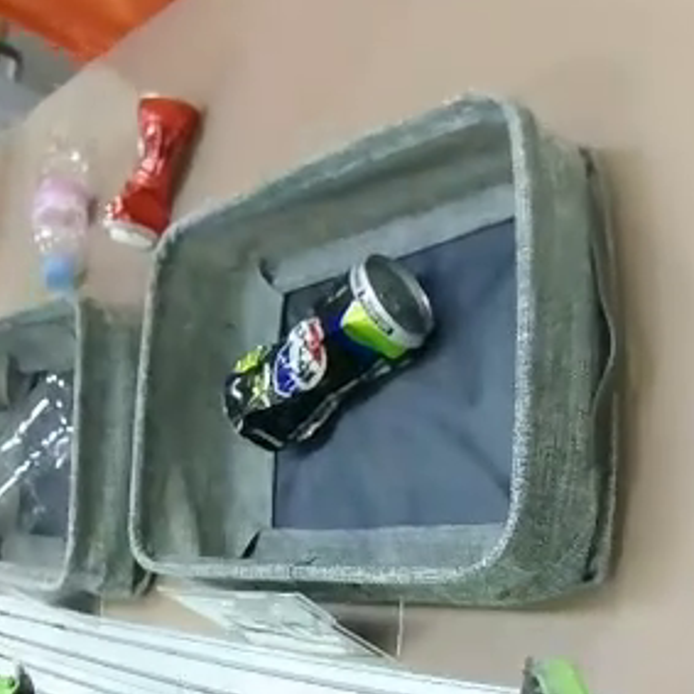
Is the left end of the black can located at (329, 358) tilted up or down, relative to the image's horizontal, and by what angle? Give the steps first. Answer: Ends: left (239, 432); right (420, 284)
Result: Down by 39°
